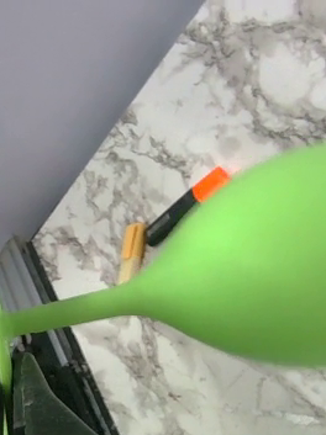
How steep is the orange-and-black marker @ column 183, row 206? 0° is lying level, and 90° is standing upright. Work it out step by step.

Ends: right column 224, row 170; left column 144, row 240
Axis, left to right (right, down, forward): (0.69, -0.62, -0.37)
Up: (-0.65, -0.38, -0.66)
Result: 2 deg.

